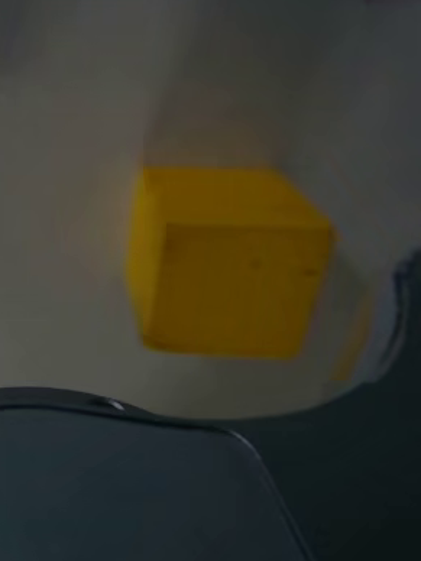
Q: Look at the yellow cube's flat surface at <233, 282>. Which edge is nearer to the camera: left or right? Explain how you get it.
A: Normal (right, down, forward): x=0.24, y=0.50, z=-0.83
Result: the left edge
